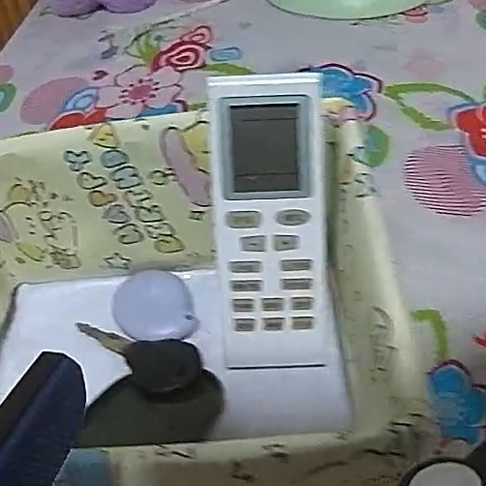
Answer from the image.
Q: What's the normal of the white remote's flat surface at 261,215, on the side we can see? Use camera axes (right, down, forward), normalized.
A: x=-0.09, y=0.23, z=-0.97
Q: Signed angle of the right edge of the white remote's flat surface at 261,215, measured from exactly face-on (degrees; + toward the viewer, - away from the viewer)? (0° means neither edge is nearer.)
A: 4
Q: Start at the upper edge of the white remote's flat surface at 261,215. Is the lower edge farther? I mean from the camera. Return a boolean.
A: True
